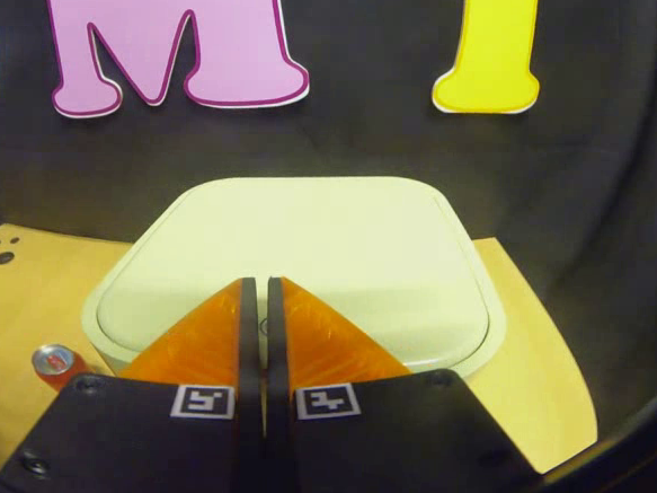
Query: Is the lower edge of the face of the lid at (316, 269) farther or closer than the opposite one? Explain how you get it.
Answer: Normal (right, down, forward): (0.03, -0.79, -0.62)
Result: closer
